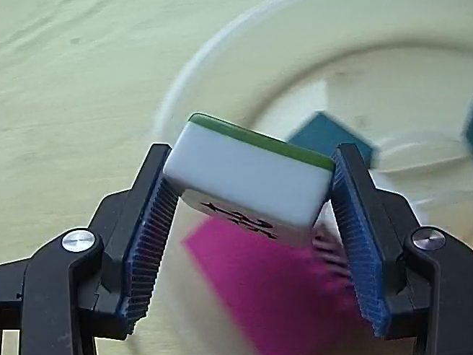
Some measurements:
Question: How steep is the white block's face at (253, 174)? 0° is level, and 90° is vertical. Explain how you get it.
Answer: Normal (right, down, forward): (-0.09, -0.32, -0.94)
Up: (-0.16, -0.47, -0.87)
Result: 10 degrees.

